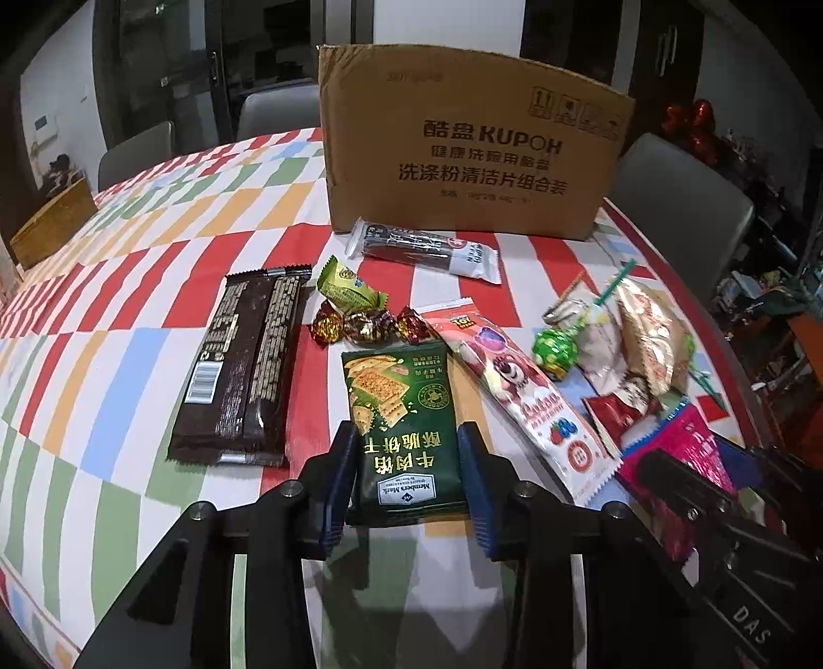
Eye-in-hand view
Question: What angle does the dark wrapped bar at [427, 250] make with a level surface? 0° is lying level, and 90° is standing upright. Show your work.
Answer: Ends: right [504, 269]; left [349, 236]
Axis, left to right (right, down, forward): [0.96, 0.24, -0.13]
Up: [0.04, -0.66, -0.75]
Result: 1 degree

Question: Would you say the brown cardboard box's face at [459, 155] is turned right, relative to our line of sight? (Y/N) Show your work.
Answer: Normal (right, down, forward): [0.09, 0.79, -0.61]
Result: Y

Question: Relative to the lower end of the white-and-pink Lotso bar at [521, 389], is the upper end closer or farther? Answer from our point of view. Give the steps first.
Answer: Ends: upper [432, 295]; lower [604, 486]
Axis, lower to upper (right, down, forward): [-0.55, -0.66, 0.52]
Result: farther

